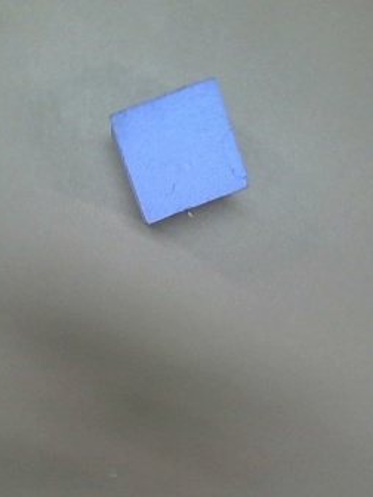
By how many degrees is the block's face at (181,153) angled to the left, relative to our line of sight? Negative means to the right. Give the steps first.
Normal (right, down, forward): [0.08, 0.06, -1.00]
Result: -4
